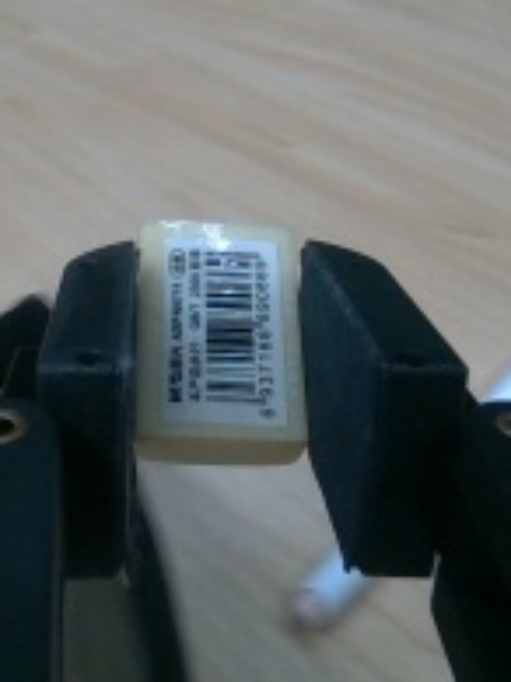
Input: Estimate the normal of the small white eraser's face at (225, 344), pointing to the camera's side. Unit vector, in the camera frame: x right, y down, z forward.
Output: (0.16, -0.44, -0.88)
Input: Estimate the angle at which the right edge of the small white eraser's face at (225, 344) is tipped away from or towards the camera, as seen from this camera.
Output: 8° away
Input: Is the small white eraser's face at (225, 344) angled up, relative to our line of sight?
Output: Yes
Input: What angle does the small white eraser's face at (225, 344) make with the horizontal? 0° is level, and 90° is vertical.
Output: 11°
